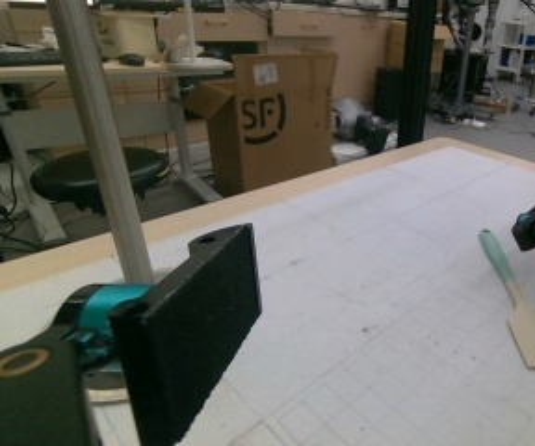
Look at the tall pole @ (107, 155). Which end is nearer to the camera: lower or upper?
Upper.
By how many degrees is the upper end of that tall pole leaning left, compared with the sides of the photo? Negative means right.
15
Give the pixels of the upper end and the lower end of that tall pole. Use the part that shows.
(65, 0) and (142, 285)
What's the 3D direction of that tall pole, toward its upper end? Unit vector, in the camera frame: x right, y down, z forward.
[-0.09, -0.90, -0.43]
